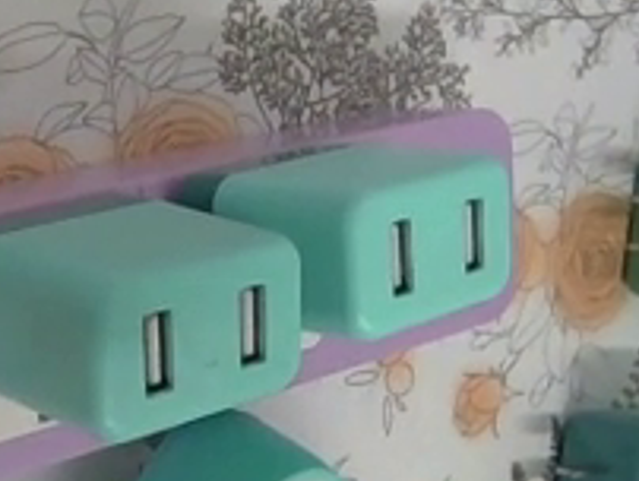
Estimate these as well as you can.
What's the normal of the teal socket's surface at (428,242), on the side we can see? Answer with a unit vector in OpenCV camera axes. (0.71, 0.10, -0.70)
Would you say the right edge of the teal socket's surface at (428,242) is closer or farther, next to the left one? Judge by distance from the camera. Farther.
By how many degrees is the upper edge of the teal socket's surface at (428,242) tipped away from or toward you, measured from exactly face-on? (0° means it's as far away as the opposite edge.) Toward by 9 deg.
